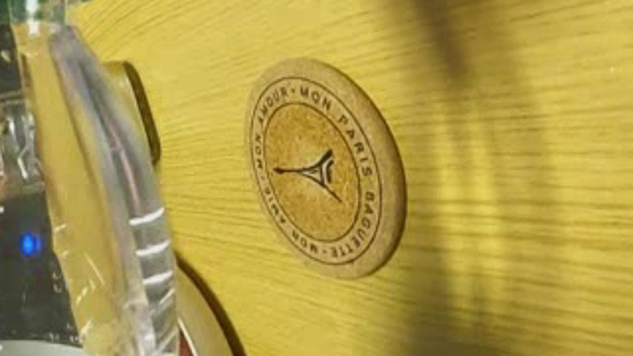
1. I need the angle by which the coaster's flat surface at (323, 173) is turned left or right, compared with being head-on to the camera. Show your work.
Normal (right, down, forward): [-0.76, 0.23, -0.61]
Result: left by 50°
